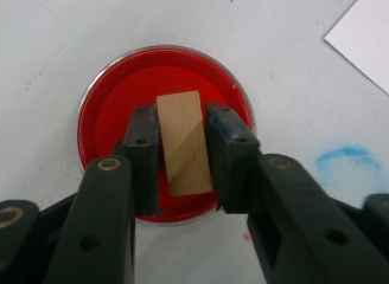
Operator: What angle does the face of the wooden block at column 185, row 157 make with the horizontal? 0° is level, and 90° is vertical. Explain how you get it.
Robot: Normal (right, down, forward): (0.15, 0.15, -0.98)
Up: (0.07, -0.02, -1.00)
Result: 11°.
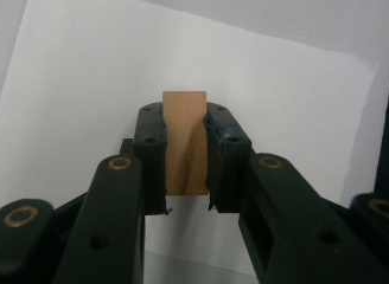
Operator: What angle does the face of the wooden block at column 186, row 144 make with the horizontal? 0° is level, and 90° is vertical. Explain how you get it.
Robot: Normal (right, down, forward): (0.14, 0.01, -0.99)
Up: (0.14, -0.06, -0.99)
Result: 4°.
